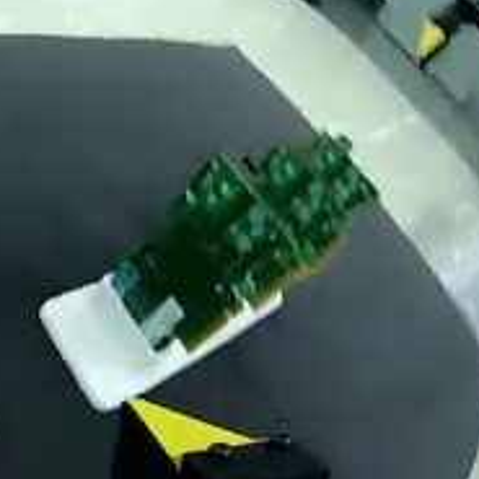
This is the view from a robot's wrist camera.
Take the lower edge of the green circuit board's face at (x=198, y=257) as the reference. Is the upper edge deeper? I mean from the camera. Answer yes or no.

no

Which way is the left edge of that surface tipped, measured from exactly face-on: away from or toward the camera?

away

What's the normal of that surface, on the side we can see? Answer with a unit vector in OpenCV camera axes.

[-0.49, 0.22, -0.84]

